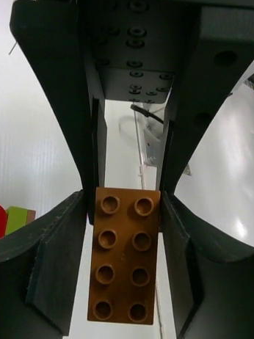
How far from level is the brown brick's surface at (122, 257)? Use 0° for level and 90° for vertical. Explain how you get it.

Normal (right, down, forward): [0.00, -0.14, -0.99]
Up: [0.61, -0.36, -0.70]
Result: 42°

